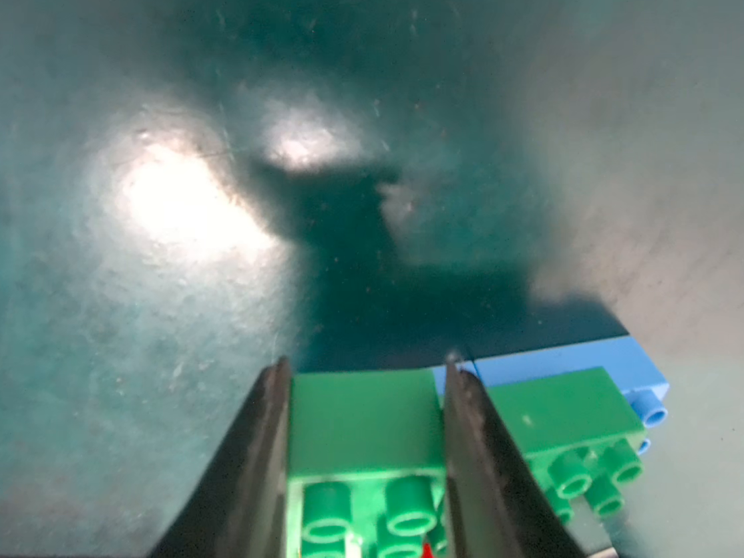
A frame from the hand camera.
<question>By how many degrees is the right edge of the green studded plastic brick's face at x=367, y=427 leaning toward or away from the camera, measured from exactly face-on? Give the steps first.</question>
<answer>Normal (right, down, forward): (0.12, -0.65, -0.75)
Result: 7 degrees away from the camera.</answer>
